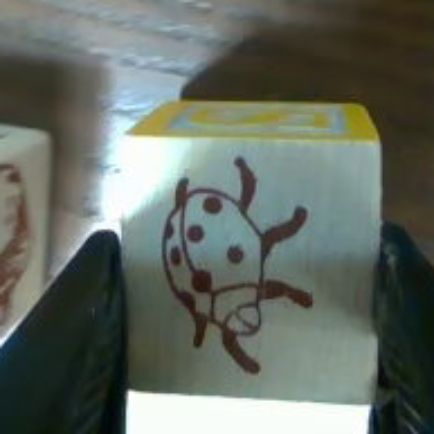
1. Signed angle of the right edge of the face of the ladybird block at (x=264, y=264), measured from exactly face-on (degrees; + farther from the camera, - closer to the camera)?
-2
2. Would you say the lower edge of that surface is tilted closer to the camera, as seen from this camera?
No
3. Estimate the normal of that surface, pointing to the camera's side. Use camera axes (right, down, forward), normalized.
[-0.09, 0.23, -0.97]
